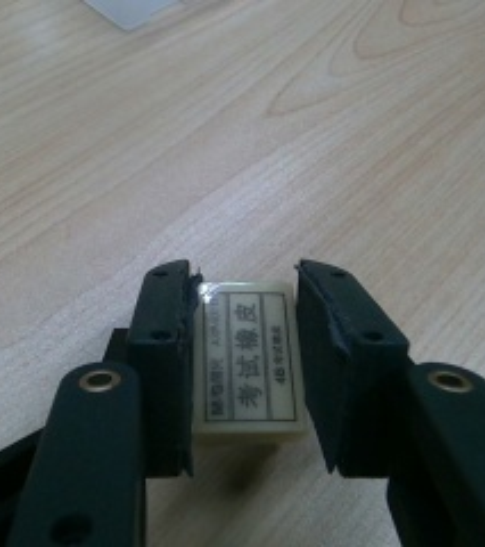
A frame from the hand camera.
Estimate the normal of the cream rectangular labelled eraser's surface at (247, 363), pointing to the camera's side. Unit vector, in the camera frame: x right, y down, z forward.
x=0.13, y=-0.55, z=-0.83
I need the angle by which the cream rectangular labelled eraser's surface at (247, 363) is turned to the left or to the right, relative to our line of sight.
9 degrees to the right
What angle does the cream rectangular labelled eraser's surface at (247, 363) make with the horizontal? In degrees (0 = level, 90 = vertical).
3 degrees
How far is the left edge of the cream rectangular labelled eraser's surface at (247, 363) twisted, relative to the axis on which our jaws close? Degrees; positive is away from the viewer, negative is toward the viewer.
-3
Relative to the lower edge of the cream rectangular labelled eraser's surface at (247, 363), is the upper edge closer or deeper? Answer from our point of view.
deeper
